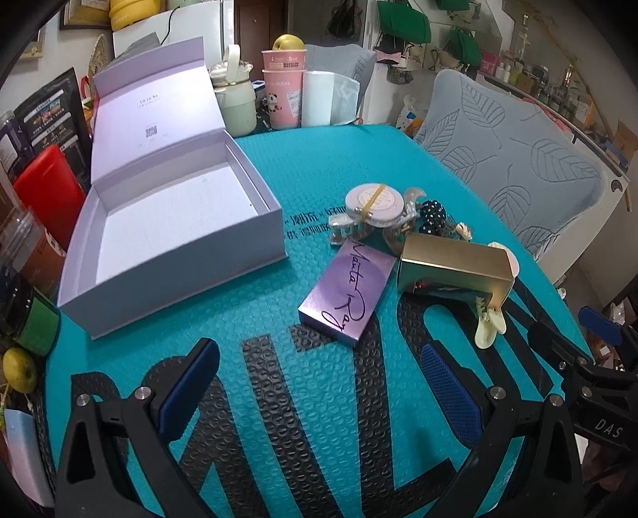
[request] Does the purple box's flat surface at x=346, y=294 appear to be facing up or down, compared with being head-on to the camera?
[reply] Up
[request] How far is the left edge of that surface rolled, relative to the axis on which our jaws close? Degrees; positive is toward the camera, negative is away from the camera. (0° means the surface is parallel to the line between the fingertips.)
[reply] 2
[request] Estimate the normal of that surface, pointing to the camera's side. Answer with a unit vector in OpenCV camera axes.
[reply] (0.06, -0.62, -0.78)
